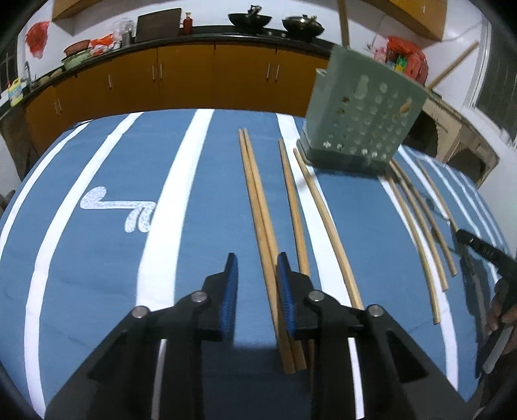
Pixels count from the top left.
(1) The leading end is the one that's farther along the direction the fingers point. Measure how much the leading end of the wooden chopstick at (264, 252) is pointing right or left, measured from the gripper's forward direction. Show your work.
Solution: Ends: upper (239, 129); lower (289, 374)
Axis, lower to upper (right, down, forward): [-0.16, -0.77, 0.61]
Fingers: [-0.01, -0.26, 0.97]
Result: Left by 11°.
